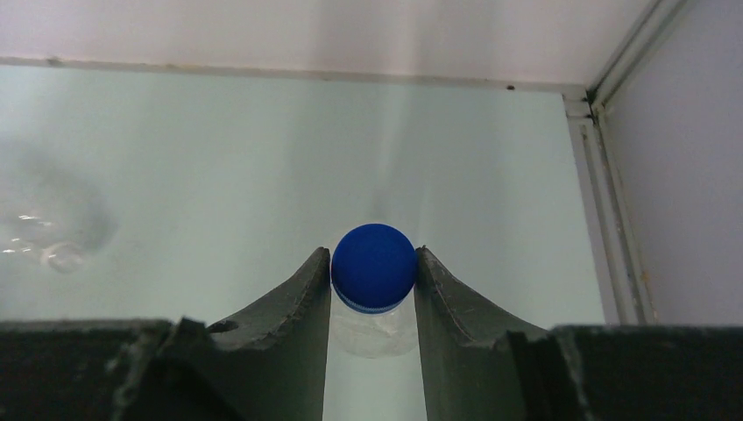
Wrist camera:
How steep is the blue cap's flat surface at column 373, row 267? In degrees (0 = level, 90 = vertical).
3°.
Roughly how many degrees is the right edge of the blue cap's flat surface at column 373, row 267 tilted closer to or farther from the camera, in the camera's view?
1° farther from the camera.
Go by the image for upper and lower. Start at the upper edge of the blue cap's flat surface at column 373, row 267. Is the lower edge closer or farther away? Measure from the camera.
Closer.
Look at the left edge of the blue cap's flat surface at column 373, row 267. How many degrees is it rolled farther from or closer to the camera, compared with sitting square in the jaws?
2° closer to the camera.
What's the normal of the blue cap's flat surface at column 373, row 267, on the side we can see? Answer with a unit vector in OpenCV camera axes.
x=0.01, y=-0.41, z=-0.91
